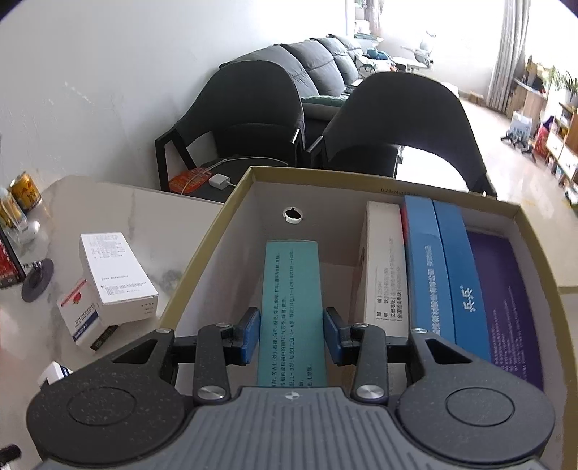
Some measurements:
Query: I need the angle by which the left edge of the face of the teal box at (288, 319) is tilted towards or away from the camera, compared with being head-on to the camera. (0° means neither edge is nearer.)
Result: 2 degrees away.
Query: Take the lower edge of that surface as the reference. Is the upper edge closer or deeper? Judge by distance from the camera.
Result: Deeper.
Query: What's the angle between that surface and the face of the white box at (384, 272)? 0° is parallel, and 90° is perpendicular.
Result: 7 degrees.
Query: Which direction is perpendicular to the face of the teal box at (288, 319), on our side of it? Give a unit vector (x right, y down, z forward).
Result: x=-0.02, y=-0.60, z=-0.80
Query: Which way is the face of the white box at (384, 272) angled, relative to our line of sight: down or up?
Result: Up.
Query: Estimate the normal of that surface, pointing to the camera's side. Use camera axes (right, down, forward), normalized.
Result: x=-0.08, y=-0.69, z=-0.72
